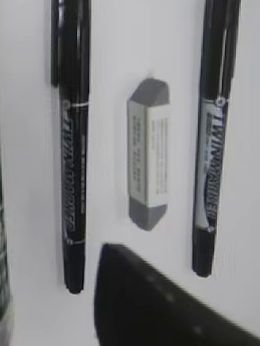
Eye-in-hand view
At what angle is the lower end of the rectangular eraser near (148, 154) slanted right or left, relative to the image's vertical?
0°.
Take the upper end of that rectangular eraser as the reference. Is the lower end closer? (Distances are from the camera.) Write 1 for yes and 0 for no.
0
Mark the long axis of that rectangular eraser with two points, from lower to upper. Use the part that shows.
(148, 230) and (148, 79)
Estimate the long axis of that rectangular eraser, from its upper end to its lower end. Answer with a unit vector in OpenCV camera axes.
[0.00, 0.93, 0.37]
